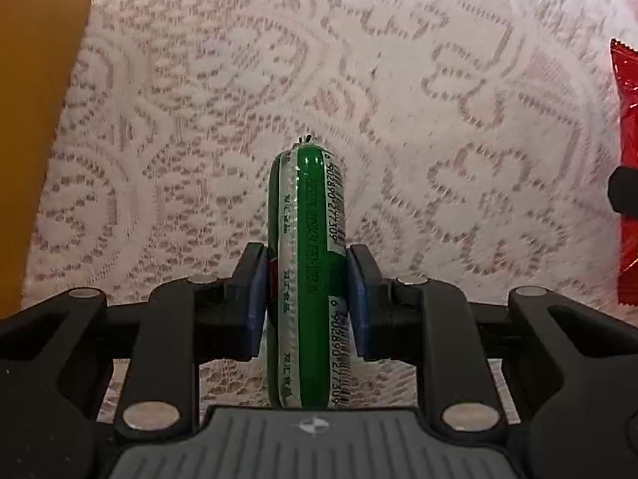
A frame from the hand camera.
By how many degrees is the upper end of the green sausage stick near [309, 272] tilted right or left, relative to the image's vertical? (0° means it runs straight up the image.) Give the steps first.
Ends: upper [308, 135]; lower [311, 409]
Result: 0°

